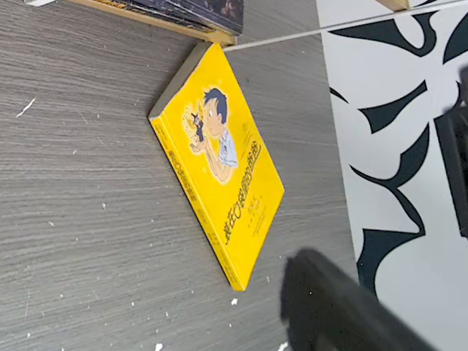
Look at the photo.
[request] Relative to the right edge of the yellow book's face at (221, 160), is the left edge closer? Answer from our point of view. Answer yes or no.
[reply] yes
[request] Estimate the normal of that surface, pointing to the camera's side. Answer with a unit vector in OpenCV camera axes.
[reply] x=0.86, y=-0.01, z=-0.51
